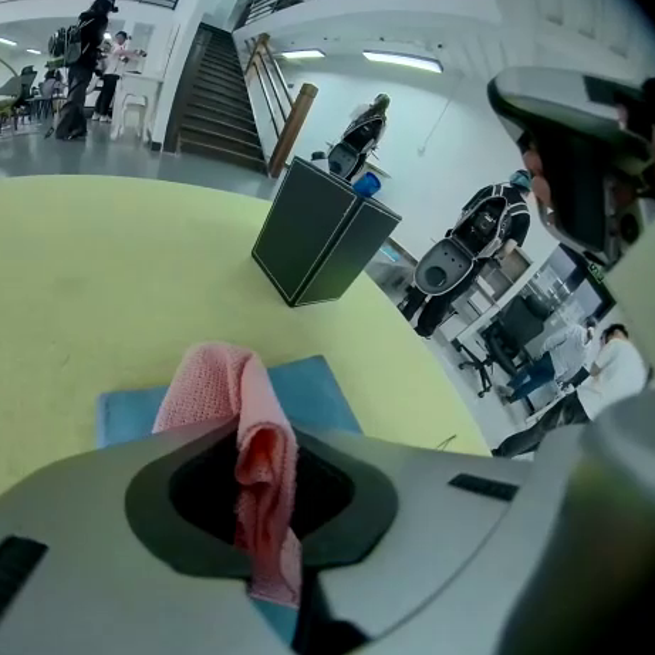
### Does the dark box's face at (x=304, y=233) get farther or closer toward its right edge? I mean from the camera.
Closer.

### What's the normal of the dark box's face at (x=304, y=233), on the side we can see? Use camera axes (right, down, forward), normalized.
(-0.58, 0.20, -0.79)

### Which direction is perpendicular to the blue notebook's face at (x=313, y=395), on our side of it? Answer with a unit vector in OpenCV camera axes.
(0.53, -0.58, -0.62)

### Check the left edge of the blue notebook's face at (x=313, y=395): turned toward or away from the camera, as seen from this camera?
Toward.

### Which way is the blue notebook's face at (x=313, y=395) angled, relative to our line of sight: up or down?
Up.

